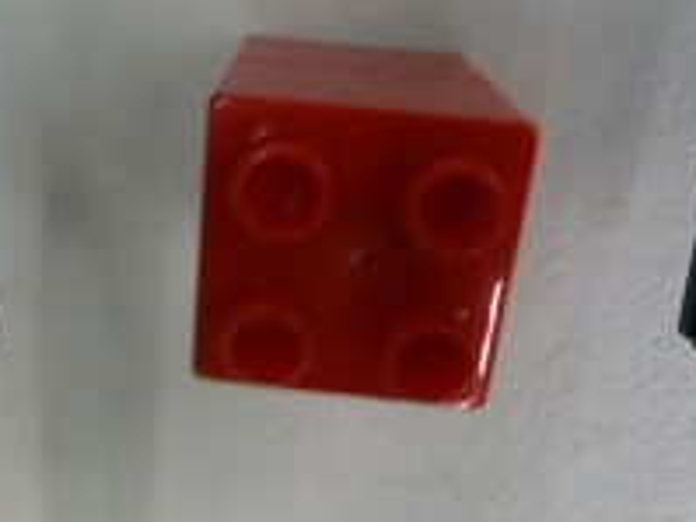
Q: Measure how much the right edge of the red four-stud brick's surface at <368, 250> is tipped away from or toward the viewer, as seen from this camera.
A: Away from the viewer by 5°
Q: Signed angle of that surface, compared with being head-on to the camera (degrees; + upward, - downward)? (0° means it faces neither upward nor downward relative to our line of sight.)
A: -22
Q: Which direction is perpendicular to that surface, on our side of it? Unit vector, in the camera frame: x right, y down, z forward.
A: x=0.06, y=0.39, z=-0.92
